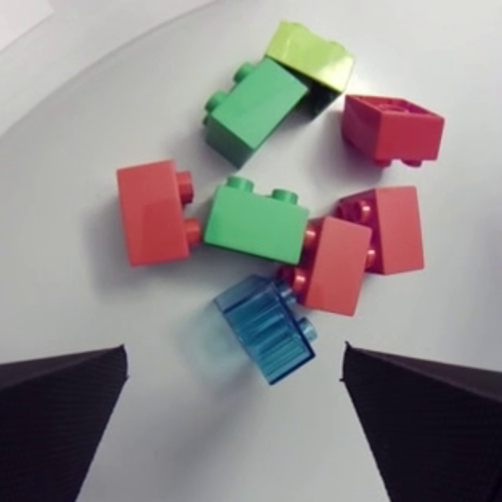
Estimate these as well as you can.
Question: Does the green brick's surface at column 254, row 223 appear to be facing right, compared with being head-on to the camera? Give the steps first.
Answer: Normal (right, down, forward): x=0.17, y=0.03, z=-0.99
Result: yes

